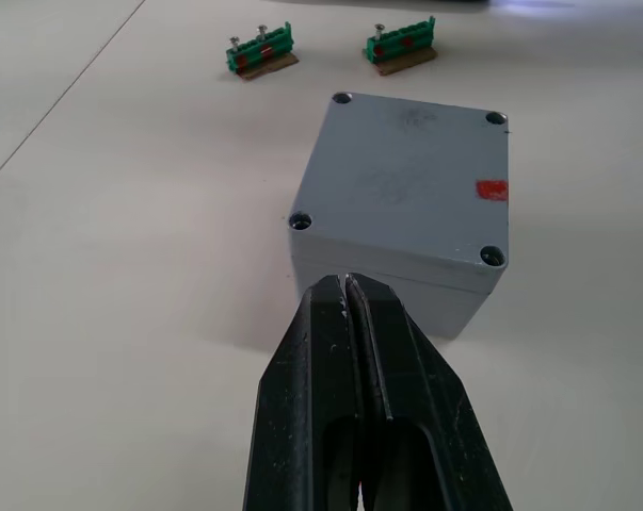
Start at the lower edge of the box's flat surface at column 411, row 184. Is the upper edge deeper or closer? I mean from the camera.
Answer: deeper
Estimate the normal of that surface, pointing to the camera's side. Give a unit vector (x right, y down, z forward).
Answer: x=-0.01, y=-0.56, z=-0.83
